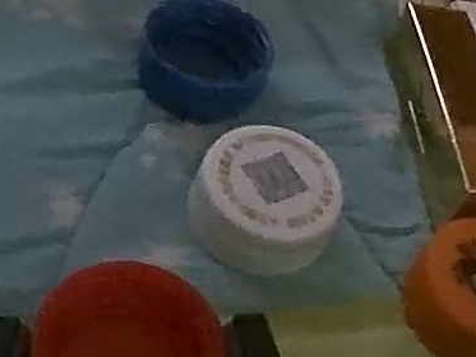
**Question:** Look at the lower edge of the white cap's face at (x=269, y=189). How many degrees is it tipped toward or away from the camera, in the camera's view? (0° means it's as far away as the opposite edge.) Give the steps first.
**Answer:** Normal (right, down, forward): [0.22, -0.58, -0.78]
Result: 36 degrees toward

